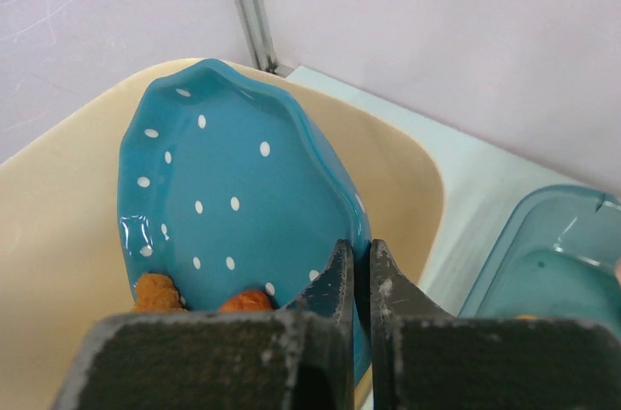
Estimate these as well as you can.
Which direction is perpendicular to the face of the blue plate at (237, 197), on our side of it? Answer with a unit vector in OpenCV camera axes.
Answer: (-0.65, 0.16, -0.74)
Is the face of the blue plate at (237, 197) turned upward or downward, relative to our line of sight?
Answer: down
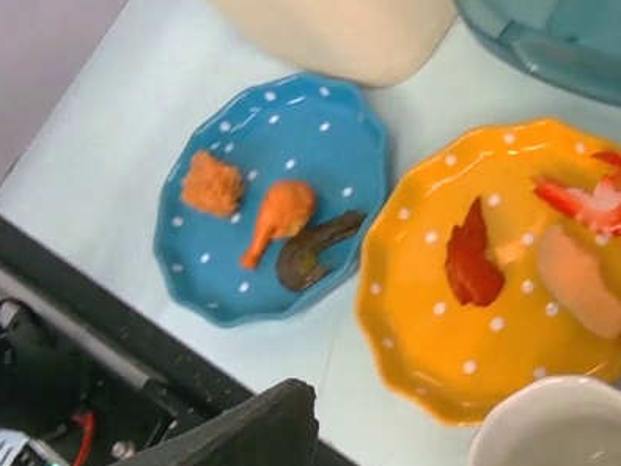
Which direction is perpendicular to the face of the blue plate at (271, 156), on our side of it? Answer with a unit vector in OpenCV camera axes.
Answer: (-0.55, -0.40, -0.73)
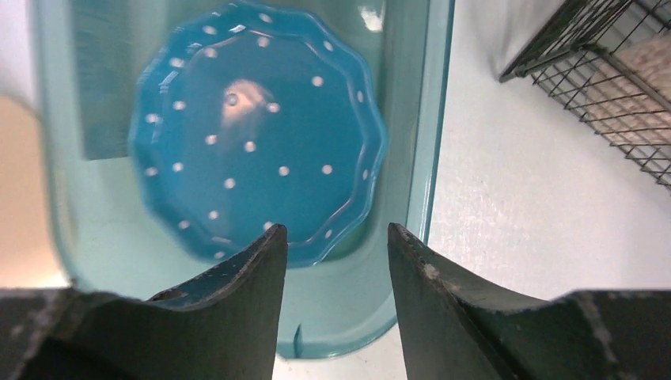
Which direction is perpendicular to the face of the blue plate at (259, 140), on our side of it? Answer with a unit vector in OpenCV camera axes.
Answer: (-0.19, 0.12, -0.97)
